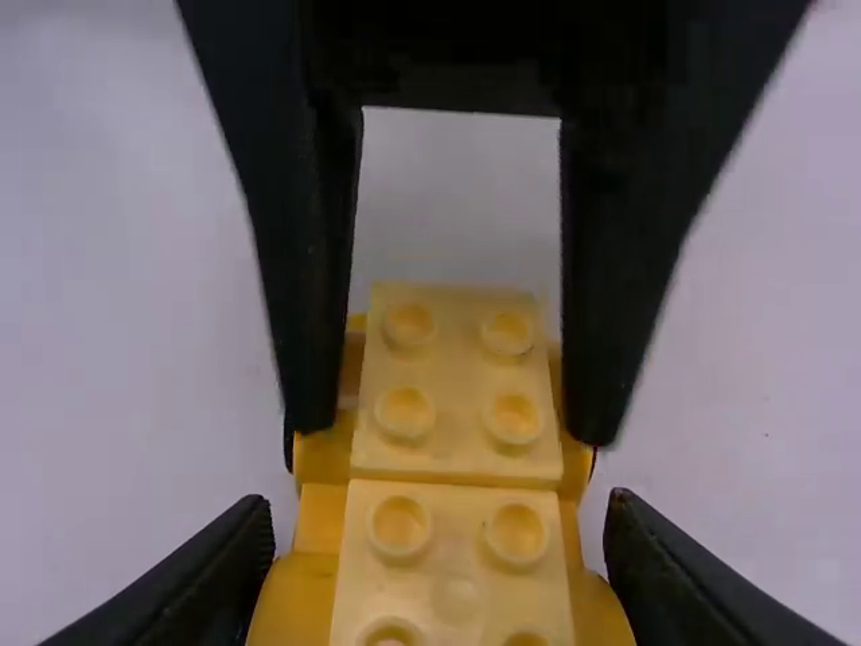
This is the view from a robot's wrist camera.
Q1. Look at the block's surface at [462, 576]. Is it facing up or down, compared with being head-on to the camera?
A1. up

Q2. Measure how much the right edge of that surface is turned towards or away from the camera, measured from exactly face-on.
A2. 4 degrees away

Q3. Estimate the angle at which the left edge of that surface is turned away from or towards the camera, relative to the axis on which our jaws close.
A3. 2 degrees towards

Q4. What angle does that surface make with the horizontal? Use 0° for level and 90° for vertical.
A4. 5 degrees

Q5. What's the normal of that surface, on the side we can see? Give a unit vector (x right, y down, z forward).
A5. x=0.02, y=-0.58, z=-0.81

